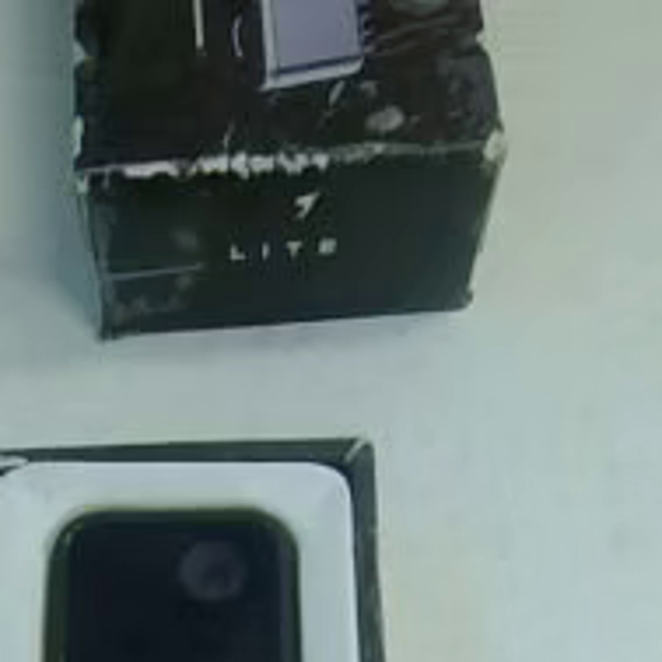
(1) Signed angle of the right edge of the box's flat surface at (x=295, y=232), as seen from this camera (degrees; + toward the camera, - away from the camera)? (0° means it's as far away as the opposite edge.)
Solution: -7
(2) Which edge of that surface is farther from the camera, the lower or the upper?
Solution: lower
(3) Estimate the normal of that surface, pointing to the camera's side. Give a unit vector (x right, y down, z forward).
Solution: x=0.11, y=0.70, z=-0.71
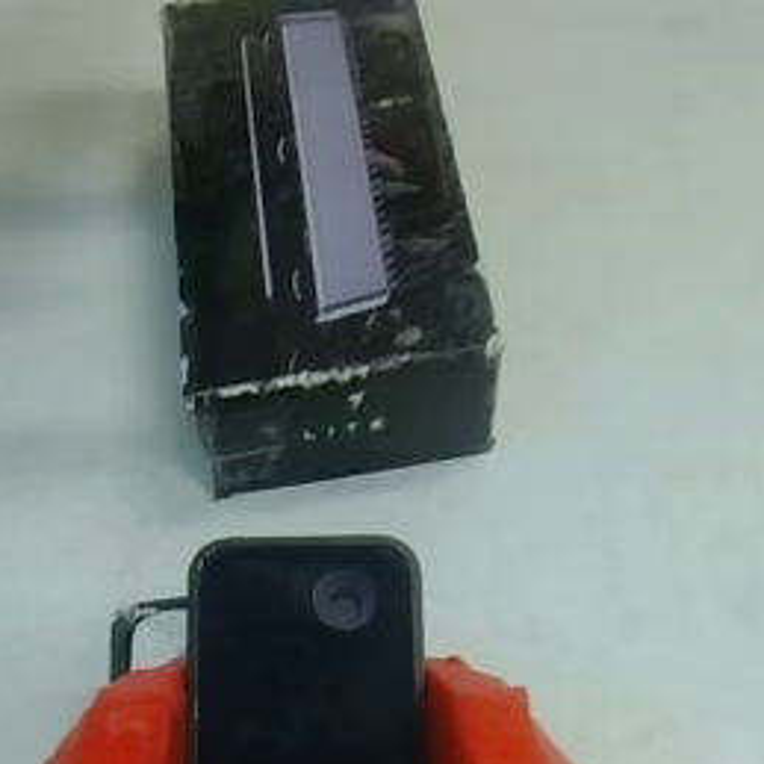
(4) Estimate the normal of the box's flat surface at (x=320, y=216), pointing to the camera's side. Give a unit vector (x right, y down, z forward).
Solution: x=-0.06, y=-0.71, z=-0.70
